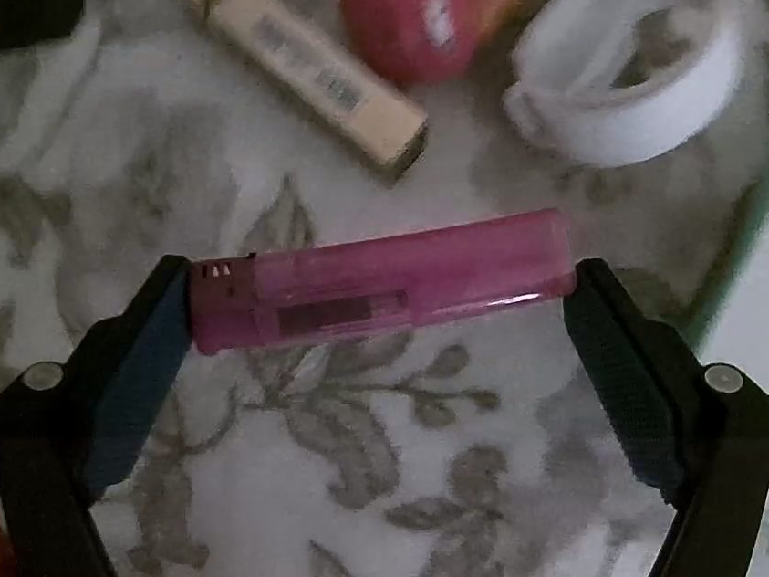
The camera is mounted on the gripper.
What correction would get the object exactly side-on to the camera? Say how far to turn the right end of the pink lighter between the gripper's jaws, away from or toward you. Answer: turn it 5° toward me
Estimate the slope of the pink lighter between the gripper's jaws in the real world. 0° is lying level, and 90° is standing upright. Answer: 8°
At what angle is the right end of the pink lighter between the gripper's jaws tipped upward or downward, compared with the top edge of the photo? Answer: 11° upward
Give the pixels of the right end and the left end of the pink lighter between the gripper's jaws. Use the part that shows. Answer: (572, 244) and (189, 315)
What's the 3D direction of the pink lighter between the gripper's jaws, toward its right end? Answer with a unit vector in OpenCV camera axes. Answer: (0.98, -0.19, 0.09)
